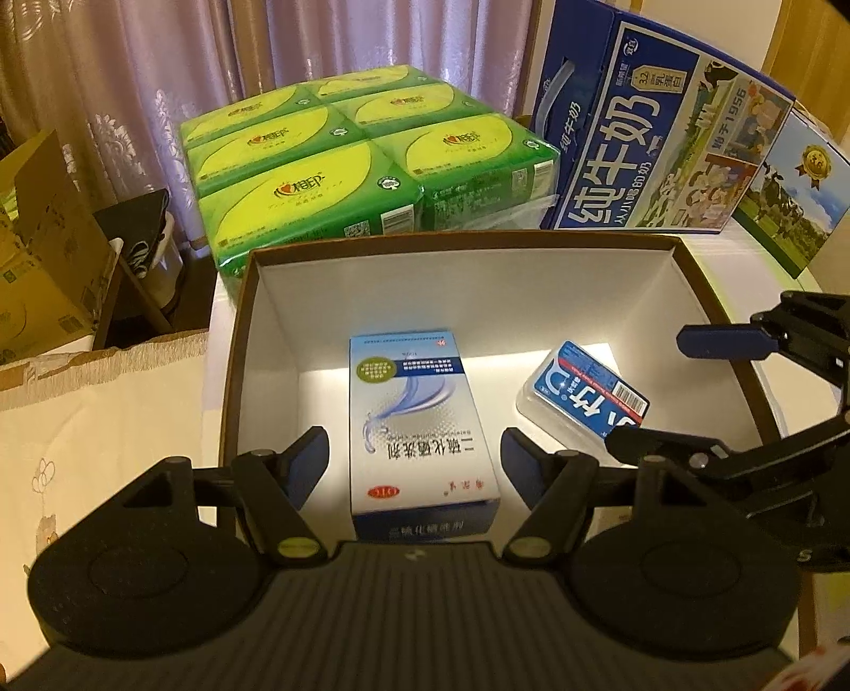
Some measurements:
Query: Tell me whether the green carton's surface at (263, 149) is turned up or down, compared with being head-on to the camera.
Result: up
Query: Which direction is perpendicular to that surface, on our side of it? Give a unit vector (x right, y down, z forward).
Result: [0.08, -0.53, -0.85]
